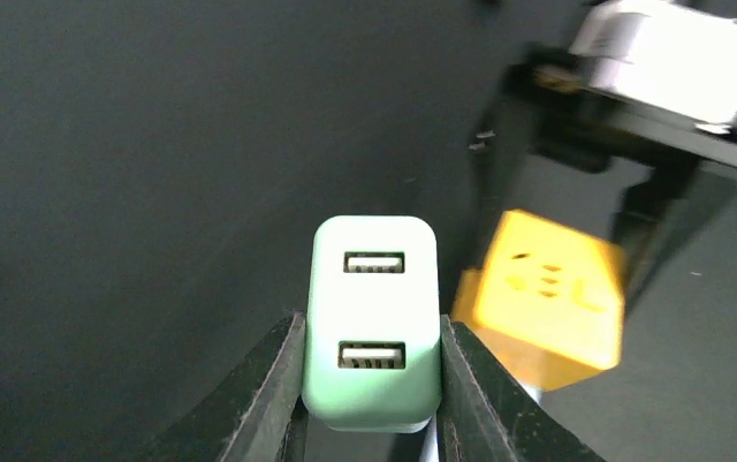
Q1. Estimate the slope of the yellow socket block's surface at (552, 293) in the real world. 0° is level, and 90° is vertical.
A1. 1 degree.

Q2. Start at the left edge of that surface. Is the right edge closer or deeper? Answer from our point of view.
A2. Deeper.

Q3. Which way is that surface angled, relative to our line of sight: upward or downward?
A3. Up.

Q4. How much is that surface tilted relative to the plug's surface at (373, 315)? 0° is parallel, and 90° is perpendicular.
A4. 7 degrees.

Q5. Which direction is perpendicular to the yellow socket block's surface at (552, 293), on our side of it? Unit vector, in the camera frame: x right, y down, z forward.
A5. [0.08, -0.45, -0.89]

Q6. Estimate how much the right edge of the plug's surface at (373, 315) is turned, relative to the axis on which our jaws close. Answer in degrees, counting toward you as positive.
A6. 1

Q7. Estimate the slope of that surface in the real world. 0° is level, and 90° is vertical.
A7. 7 degrees.

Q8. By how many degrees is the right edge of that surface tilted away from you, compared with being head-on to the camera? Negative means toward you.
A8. -2

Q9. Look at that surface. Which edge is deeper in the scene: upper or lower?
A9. Upper.

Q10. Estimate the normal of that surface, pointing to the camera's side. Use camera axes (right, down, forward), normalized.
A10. [-0.04, -0.41, -0.91]

